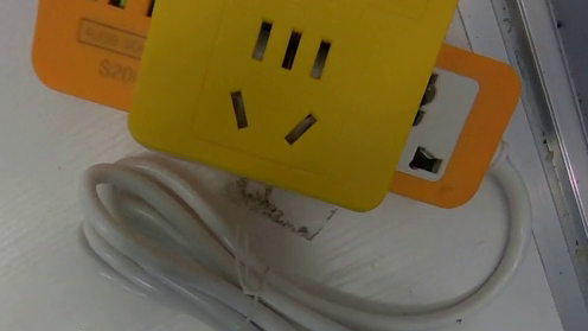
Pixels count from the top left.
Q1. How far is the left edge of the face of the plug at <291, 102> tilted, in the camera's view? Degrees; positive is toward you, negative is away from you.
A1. 5

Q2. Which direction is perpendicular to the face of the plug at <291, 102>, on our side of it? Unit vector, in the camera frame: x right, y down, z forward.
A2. [0.10, 0.08, -0.99]

